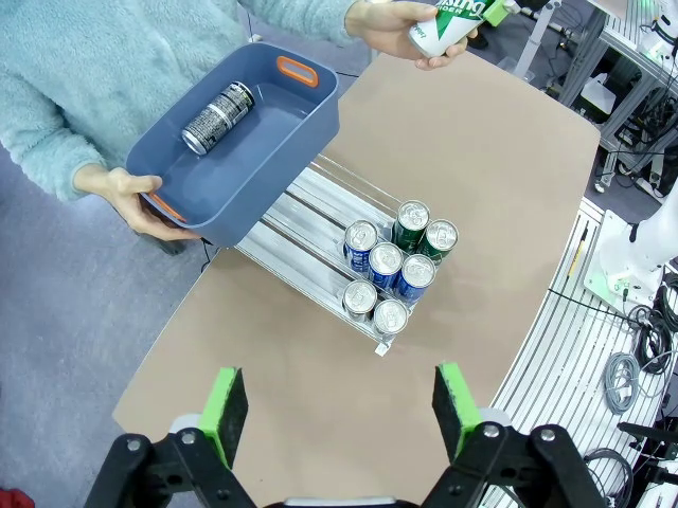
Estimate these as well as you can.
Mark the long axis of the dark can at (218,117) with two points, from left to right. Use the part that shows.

(189,146) and (248,90)

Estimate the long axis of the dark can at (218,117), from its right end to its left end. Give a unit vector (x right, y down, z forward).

(-0.61, 0.76, -0.23)

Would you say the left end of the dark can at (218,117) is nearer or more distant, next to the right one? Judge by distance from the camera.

Nearer

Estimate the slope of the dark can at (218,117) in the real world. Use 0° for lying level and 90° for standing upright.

1°

